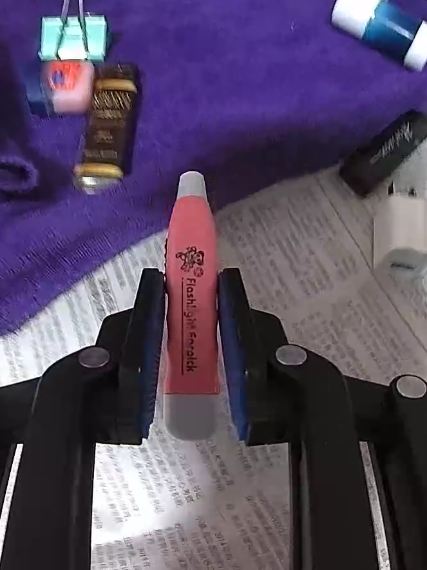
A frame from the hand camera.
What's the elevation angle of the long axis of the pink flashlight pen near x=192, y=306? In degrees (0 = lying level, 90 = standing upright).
6 degrees
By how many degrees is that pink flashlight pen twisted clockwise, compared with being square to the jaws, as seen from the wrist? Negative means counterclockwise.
0
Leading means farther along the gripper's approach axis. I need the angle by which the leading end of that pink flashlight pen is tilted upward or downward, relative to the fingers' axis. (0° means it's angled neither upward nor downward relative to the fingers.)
up by 47 degrees
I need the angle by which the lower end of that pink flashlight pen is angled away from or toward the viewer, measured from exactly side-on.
toward by 11 degrees
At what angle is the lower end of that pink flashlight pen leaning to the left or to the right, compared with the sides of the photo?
0 degrees
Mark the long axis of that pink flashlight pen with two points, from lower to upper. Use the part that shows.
x=191, y=440 and x=192, y=171
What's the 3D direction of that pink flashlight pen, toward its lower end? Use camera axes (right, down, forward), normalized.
[0.02, 0.98, -0.22]
